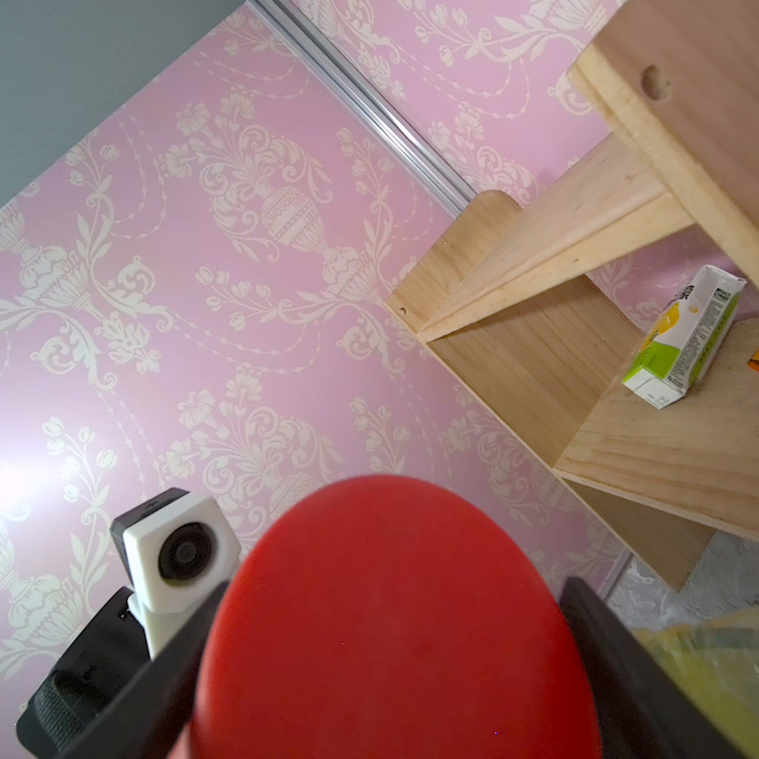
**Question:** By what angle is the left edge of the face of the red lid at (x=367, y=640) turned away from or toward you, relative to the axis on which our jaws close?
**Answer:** 10° toward

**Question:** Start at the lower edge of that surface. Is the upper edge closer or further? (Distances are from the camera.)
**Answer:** further

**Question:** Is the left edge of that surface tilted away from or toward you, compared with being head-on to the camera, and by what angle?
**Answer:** 7° toward

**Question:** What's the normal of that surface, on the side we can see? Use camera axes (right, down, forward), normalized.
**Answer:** (0.14, -0.60, -0.79)

